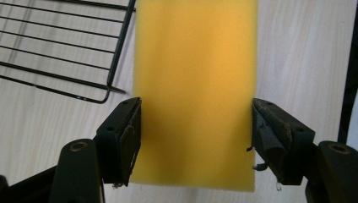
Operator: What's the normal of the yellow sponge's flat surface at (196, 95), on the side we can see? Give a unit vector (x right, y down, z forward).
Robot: (-0.07, -0.06, -1.00)
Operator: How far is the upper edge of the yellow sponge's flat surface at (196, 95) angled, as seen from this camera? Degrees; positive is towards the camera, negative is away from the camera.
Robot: -5
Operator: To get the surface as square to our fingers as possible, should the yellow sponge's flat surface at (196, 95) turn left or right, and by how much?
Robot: turn it 4° right
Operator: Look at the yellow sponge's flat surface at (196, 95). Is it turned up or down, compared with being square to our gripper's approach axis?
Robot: up
